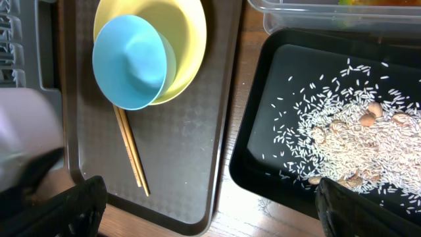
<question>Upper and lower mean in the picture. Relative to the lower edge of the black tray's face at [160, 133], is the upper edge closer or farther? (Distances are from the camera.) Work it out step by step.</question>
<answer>Normal (right, down, forward): (-0.35, 0.19, -0.92)
Result: Closer.</answer>
